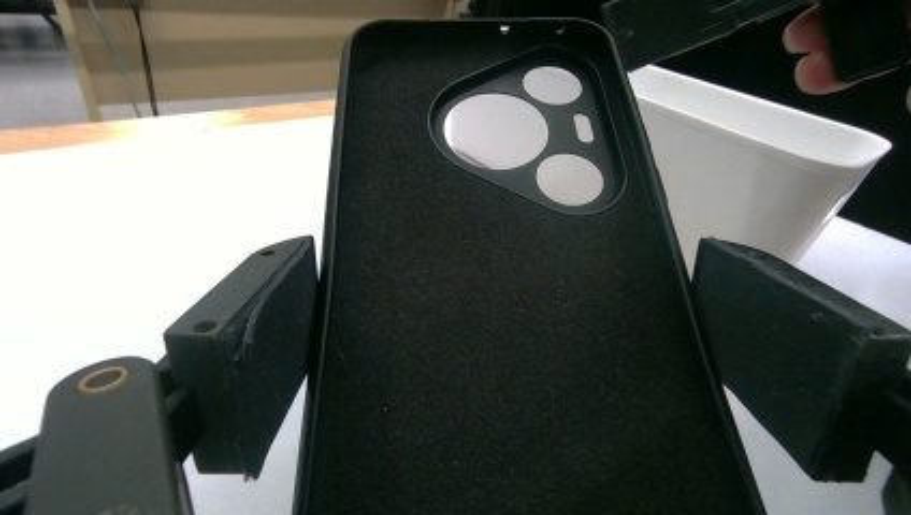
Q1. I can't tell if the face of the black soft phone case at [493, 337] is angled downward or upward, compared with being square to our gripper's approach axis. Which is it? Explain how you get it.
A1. Normal (right, down, forward): (0.01, -0.45, -0.89)
Fingers: (0.00, -0.32, 0.95)
Result: Up.

